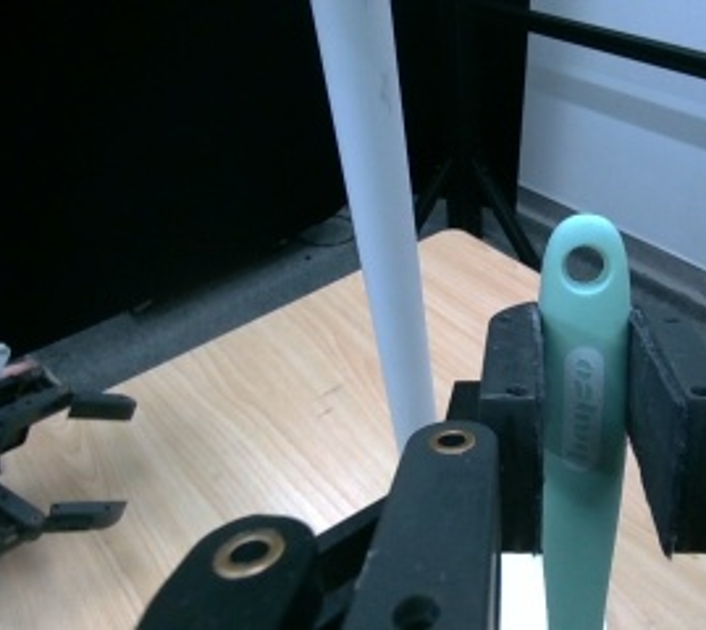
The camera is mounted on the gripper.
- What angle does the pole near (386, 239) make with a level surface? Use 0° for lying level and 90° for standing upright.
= 85 degrees
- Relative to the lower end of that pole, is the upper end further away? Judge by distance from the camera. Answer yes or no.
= no
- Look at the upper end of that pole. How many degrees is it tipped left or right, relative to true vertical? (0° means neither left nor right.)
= 0 degrees
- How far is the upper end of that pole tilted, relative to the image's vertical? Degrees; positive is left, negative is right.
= 9
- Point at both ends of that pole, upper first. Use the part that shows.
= (349, 0) and (419, 452)
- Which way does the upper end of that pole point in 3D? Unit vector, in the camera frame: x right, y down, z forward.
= [-0.17, -0.83, -0.54]
